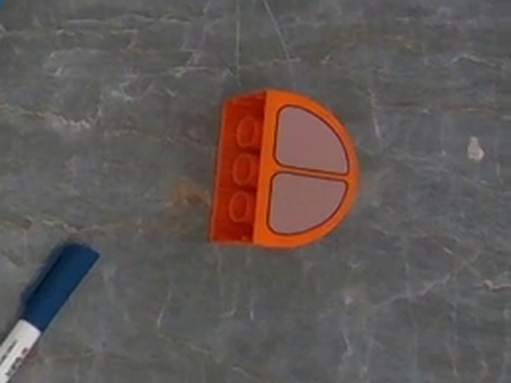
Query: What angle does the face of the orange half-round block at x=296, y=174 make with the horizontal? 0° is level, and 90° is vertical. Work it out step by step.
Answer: Normal (right, down, forward): (0.54, -0.04, -0.84)
Up: (0.52, -0.04, -0.85)
Result: 1 degree
